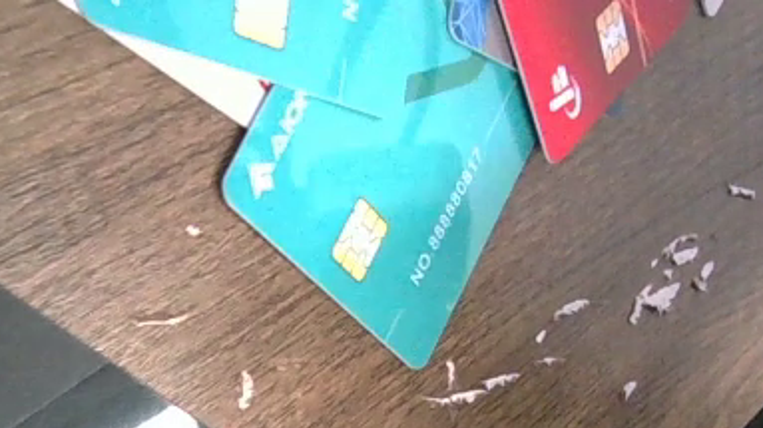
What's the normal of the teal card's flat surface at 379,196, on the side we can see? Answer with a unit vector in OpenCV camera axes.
[0.71, 0.00, -0.70]

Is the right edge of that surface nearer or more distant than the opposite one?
More distant

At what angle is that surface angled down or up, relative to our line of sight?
1 deg up

